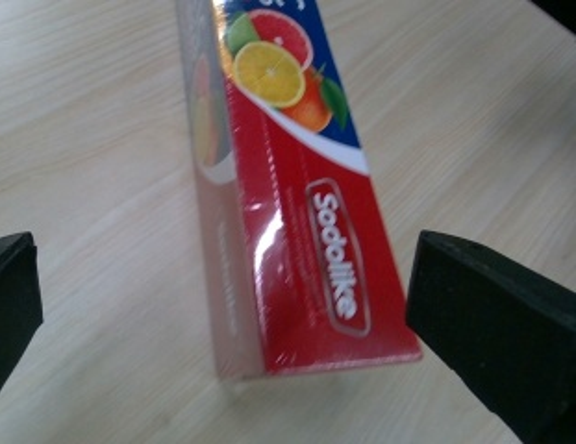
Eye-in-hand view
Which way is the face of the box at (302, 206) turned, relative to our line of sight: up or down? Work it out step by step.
Normal (right, down, forward): (0.36, -0.34, -0.87)
Result: Up
